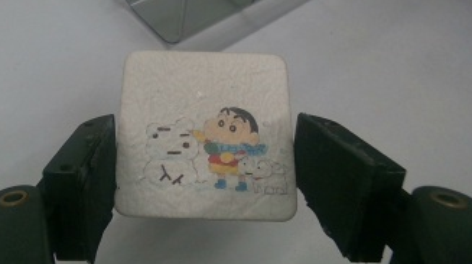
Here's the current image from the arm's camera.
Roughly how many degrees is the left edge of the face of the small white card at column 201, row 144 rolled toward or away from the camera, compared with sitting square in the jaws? 0 degrees
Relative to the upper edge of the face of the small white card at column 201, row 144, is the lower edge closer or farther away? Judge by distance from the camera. closer
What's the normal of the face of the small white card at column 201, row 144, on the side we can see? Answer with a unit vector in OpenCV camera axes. (0.19, -0.27, -0.94)
